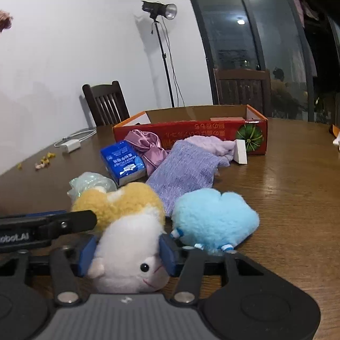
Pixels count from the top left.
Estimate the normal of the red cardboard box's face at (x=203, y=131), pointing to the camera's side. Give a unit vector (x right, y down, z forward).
x=-0.21, y=0.43, z=-0.88

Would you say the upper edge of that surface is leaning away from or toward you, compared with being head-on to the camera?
Toward

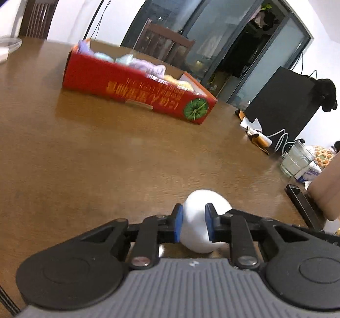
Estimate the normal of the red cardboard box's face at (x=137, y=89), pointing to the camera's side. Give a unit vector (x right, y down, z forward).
x=0.25, y=0.71, z=-0.66

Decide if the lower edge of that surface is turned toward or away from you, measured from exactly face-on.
Away

